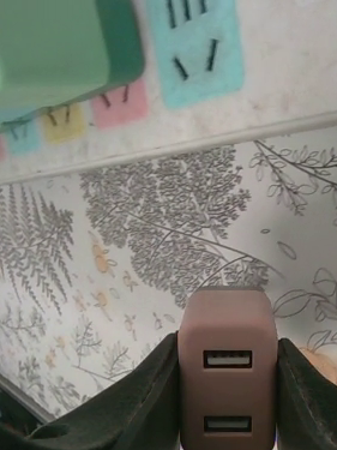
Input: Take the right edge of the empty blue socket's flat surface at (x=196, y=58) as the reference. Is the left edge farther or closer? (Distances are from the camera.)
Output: Farther.
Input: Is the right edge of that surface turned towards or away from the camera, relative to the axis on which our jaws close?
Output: Towards the camera.
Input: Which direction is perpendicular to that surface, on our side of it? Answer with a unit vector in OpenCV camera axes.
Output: x=-0.78, y=0.23, z=-0.59
